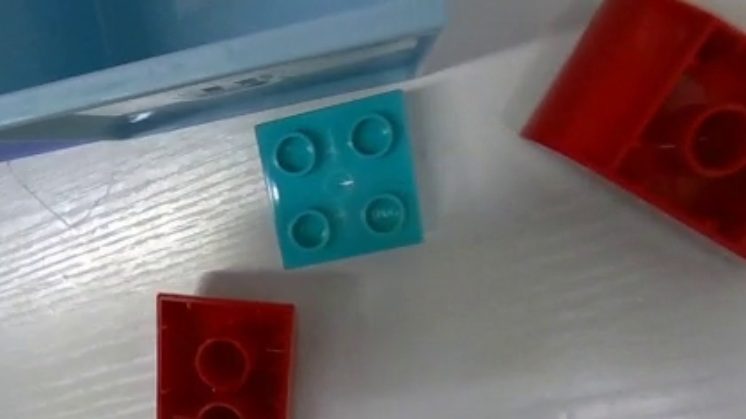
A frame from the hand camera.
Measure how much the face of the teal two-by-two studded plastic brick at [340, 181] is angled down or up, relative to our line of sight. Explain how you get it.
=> Normal (right, down, forward): [0.02, 0.07, -1.00]
Result: Down by 2°.
